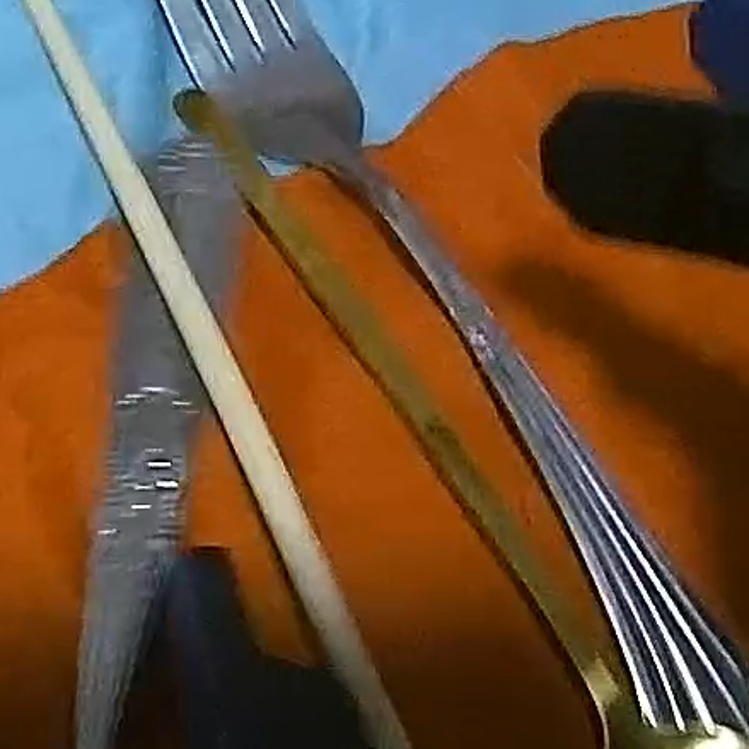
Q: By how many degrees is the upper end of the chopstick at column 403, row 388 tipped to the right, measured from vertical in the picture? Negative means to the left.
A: -35
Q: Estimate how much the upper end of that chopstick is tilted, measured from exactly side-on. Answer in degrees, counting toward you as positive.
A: -22
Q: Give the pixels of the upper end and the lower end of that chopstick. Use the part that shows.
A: column 182, row 93 and column 604, row 692
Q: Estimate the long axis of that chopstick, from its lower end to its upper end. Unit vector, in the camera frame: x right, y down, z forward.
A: [-0.55, -0.76, 0.36]
